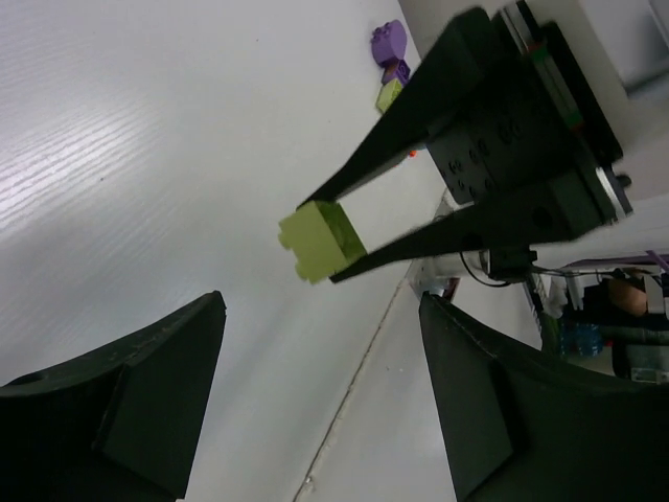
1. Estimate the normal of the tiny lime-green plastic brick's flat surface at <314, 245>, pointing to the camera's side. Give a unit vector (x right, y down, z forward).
[-0.25, 0.14, -0.96]
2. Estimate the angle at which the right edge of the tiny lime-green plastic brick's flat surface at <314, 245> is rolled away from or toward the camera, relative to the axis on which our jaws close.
toward the camera by 14°
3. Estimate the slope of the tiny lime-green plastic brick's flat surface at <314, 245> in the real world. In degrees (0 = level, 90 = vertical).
67°
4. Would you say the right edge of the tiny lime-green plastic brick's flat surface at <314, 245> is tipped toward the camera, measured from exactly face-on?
yes
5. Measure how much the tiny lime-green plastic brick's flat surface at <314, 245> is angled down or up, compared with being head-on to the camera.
down by 8°
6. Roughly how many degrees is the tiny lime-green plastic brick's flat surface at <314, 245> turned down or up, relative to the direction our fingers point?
up by 41°
